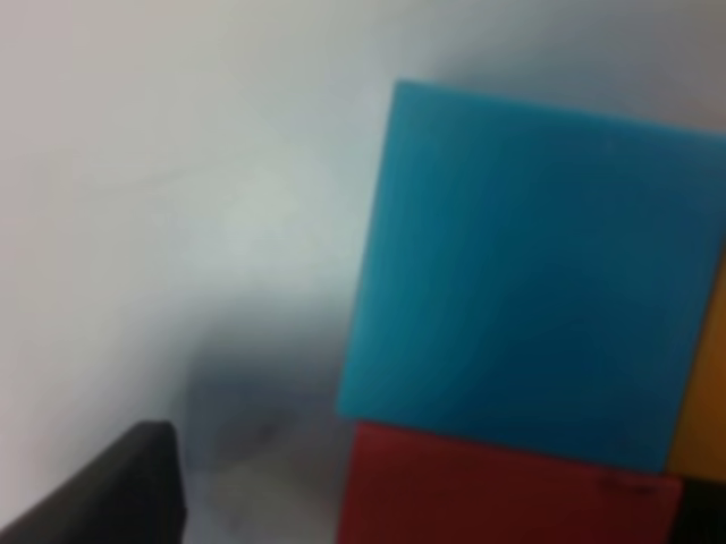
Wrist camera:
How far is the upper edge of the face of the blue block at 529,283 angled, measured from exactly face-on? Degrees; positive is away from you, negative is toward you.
-8
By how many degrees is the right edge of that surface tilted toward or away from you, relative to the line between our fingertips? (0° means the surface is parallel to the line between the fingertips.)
6 degrees toward
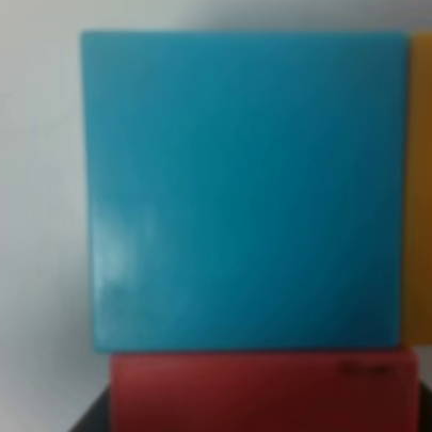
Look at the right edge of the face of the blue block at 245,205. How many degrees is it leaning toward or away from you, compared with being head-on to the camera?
4 degrees away
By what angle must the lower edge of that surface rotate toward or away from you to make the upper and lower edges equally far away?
Turn it 8 degrees toward me
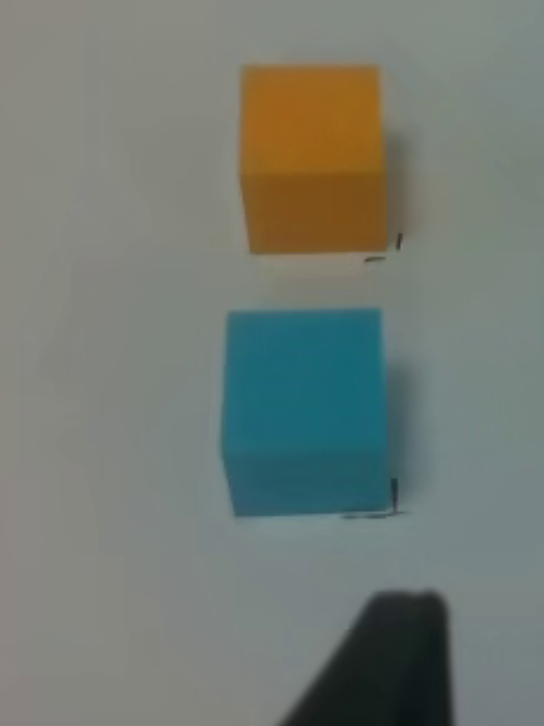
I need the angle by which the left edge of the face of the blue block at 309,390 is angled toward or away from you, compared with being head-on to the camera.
3 degrees away
